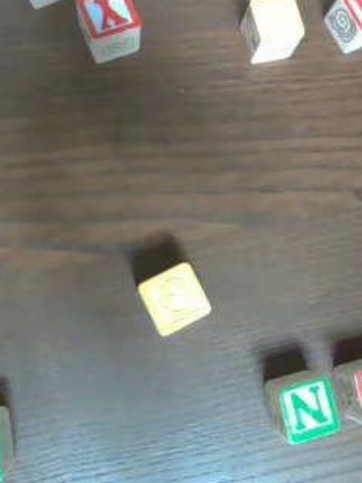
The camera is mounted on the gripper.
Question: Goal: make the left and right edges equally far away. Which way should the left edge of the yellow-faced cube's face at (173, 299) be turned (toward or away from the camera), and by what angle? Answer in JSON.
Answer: {"turn": "away", "degrees": 5}

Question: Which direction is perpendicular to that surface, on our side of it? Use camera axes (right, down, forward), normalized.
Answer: x=0.10, y=-0.12, z=-0.99

